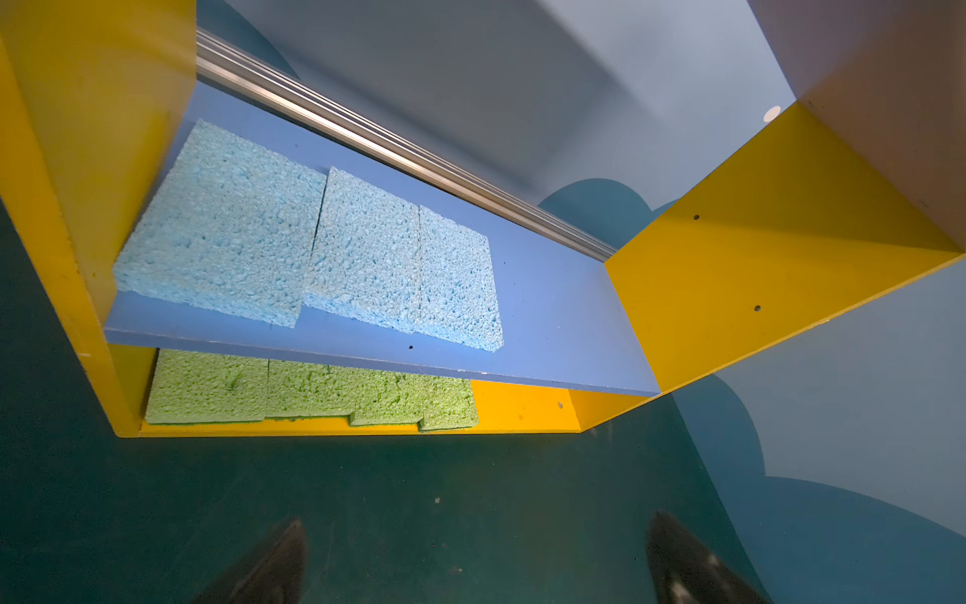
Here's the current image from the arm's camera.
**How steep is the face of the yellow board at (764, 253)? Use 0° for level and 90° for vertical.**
89 deg

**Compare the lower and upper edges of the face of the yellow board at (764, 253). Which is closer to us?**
lower

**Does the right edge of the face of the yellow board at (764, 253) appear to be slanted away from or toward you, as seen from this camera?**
toward

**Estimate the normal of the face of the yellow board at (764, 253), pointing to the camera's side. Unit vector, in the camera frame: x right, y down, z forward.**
[-0.79, -0.18, -0.59]

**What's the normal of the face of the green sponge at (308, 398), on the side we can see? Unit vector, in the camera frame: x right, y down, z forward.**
[0.57, -0.53, -0.62]

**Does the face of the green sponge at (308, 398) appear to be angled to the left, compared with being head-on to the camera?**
nope

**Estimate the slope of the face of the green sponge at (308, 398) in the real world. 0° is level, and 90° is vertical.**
1 deg

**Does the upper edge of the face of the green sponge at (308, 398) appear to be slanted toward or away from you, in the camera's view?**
away

